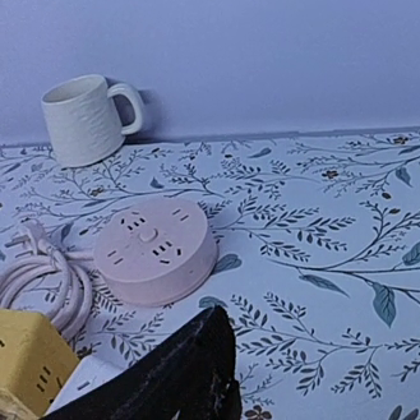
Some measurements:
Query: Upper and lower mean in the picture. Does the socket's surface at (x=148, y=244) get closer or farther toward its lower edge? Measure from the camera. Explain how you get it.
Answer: Normal (right, down, forward): (-0.26, -0.77, -0.58)
Result: Closer
